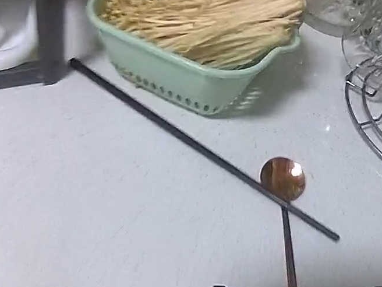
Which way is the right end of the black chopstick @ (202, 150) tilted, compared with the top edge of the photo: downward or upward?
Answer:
Down.
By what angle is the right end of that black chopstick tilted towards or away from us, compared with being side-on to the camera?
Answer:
Towards by 20 degrees.
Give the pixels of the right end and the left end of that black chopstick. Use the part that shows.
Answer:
(338, 239) and (69, 60)
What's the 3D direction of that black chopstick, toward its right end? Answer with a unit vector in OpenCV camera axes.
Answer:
[0.79, 0.52, -0.32]
